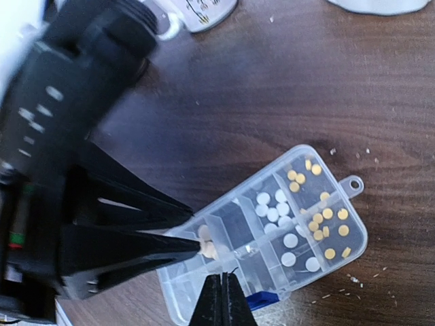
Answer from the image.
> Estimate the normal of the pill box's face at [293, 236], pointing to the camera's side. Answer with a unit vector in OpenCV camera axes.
[-0.49, -0.36, -0.80]
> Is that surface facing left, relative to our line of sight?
Yep
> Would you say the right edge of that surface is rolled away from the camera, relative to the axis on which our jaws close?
Nope
